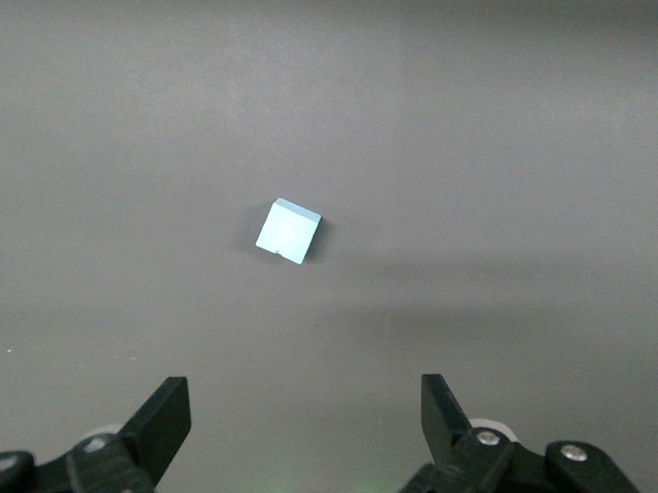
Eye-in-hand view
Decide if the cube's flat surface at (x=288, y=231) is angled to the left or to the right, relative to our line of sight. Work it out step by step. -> Normal (right, down, forward): x=-0.12, y=0.18, z=-0.98
Result: To the left
